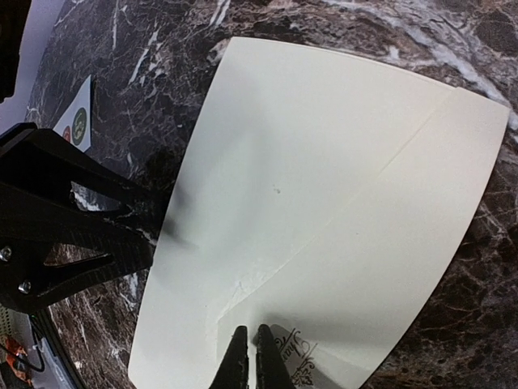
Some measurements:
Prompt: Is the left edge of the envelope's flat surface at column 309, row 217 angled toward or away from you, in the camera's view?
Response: away from me

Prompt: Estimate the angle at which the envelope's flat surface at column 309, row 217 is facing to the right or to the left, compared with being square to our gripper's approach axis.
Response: to the left by 37 deg

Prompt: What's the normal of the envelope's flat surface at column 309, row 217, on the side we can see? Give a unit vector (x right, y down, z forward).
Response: (-0.53, -0.04, -0.85)

